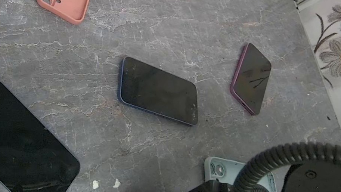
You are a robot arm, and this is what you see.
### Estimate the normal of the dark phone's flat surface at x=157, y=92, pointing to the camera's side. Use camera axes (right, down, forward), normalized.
x=0.66, y=-0.27, z=-0.70

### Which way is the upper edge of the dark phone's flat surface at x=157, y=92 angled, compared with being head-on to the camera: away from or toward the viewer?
away

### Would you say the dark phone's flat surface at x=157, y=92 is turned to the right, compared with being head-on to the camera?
yes

